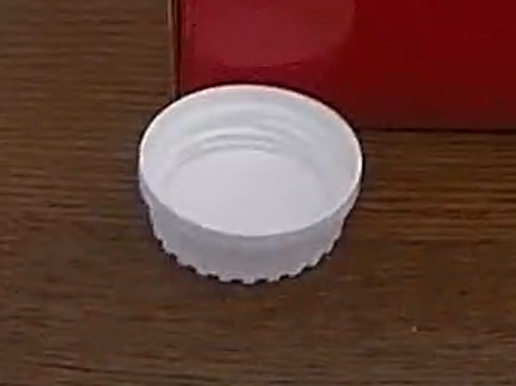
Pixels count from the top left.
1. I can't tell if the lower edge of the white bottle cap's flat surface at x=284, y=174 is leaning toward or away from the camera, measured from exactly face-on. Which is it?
Toward
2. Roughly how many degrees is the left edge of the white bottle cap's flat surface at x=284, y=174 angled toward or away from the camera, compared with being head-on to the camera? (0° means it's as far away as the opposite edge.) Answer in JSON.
{"direction": "toward", "degrees": 4}
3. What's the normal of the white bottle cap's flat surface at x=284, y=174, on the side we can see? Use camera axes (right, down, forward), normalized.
(0.04, -0.68, -0.73)
